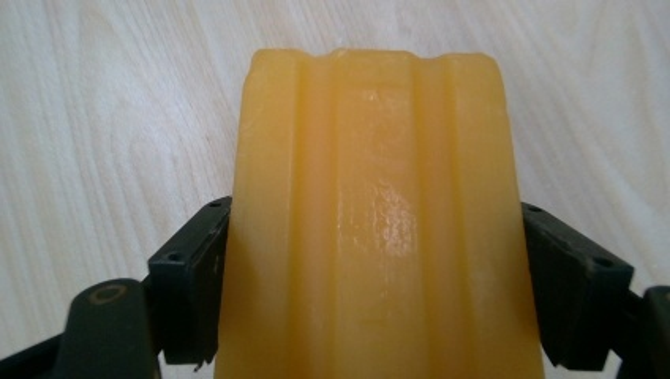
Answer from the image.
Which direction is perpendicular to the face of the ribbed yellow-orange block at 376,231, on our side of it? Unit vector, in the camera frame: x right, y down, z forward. x=0.01, y=-0.23, z=-0.97
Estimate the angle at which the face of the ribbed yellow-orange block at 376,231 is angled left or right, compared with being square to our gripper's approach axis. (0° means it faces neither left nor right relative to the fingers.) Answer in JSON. {"direction": "none", "degrees": 0}
